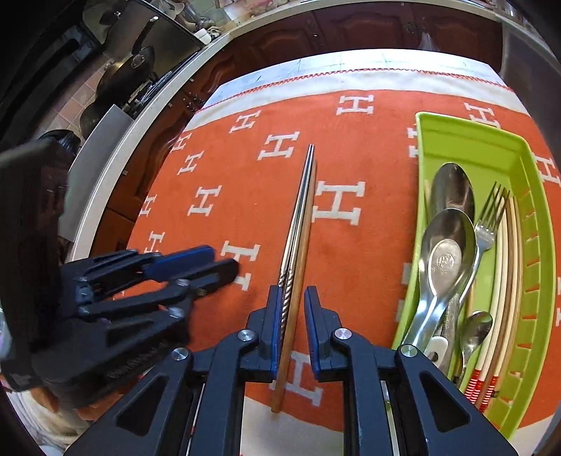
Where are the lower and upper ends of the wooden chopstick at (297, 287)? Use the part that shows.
(275, 412) and (315, 159)

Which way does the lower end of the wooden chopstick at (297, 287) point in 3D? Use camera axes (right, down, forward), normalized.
[-0.17, 0.92, -0.36]

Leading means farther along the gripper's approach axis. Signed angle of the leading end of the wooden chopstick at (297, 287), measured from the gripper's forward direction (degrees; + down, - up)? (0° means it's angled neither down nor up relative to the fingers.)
-57

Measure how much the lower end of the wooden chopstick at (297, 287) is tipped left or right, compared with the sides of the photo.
9° left

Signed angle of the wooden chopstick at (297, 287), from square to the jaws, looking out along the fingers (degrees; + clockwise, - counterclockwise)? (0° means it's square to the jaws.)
11

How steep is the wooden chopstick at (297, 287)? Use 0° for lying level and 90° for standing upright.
0°

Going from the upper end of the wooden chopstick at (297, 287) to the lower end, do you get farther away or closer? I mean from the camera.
Closer

